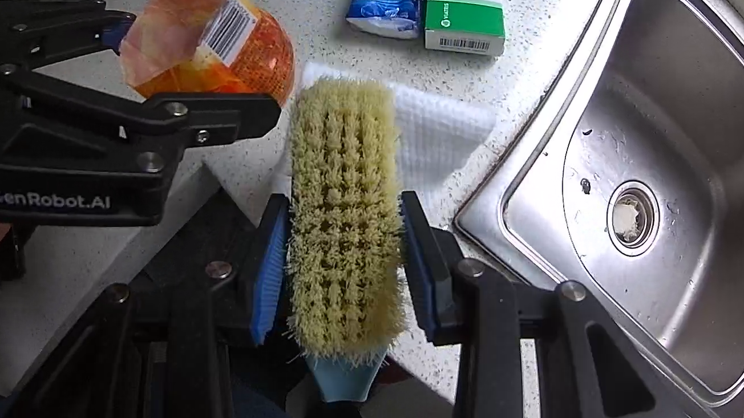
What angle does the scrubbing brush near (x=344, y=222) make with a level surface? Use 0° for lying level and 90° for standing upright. 4 degrees.
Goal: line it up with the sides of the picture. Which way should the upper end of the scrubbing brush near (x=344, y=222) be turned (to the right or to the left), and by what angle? Turn it to the right by 2 degrees.
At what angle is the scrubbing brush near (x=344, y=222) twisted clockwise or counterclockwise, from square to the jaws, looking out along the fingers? Counterclockwise by 2 degrees.
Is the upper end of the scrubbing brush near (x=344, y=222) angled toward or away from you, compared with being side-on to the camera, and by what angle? Away from me by 1 degree.
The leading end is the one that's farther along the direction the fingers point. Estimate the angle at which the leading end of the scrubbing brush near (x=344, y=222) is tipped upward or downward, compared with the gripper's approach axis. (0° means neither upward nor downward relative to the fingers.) Upward by 56 degrees.
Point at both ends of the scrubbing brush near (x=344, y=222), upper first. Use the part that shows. (x=340, y=78) and (x=349, y=365)
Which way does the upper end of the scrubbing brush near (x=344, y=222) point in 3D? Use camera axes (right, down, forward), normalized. x=-0.04, y=-1.00, z=0.05
